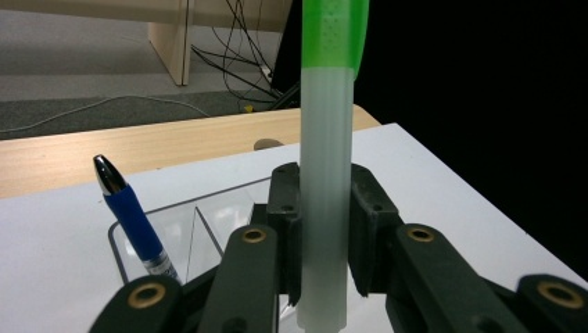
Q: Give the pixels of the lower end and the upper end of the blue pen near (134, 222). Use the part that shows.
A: (171, 286) and (97, 155)
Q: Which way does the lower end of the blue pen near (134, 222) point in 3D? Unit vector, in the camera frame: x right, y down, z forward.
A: [0.17, 0.86, 0.49]
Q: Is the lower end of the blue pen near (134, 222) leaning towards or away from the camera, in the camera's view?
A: away
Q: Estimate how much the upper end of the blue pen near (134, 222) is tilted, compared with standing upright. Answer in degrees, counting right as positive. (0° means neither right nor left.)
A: -20
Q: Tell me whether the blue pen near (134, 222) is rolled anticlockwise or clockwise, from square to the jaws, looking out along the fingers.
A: anticlockwise
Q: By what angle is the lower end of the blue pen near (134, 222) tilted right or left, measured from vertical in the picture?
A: 29 deg right
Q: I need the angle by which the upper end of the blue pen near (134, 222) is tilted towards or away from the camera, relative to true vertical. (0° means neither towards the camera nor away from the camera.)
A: 22 deg away
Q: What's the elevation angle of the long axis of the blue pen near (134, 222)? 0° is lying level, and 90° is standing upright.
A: 61 deg
